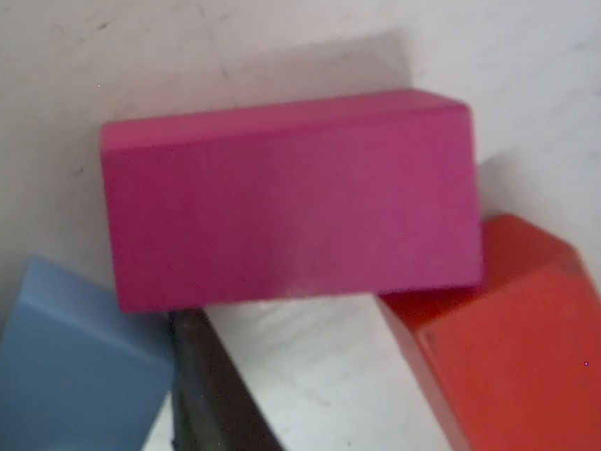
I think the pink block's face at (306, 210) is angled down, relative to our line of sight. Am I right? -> yes
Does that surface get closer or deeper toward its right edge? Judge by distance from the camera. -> deeper
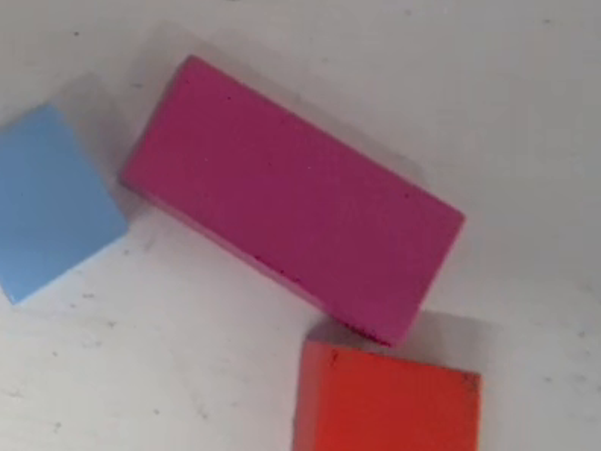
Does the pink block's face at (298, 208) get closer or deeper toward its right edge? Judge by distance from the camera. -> deeper
